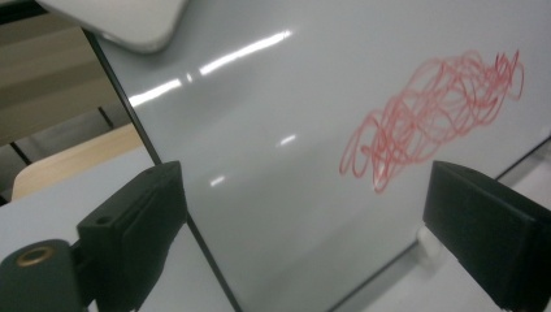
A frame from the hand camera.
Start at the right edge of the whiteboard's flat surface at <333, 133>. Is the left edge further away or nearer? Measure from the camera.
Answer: Nearer.
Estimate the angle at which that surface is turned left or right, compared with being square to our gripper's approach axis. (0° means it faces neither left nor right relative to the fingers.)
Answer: Right by 21°.
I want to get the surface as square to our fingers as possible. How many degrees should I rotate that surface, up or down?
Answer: Turn it down by 19°.
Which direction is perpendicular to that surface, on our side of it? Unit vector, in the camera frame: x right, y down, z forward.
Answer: (0.34, -0.02, -0.94)
